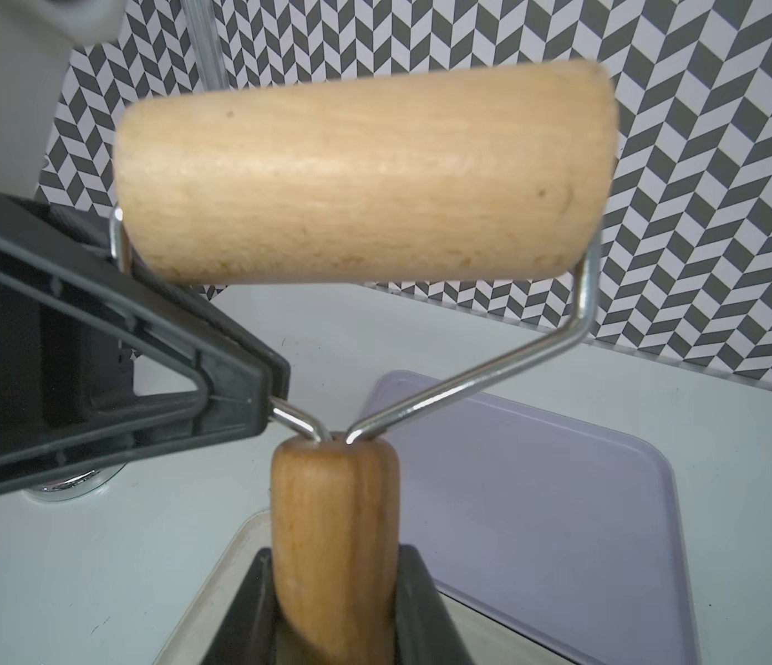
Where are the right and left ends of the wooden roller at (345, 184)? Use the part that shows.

(613, 166) and (119, 200)

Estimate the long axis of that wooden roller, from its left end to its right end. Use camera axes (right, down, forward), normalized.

(1.00, 0.00, 0.05)

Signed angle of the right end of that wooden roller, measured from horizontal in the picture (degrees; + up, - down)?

4

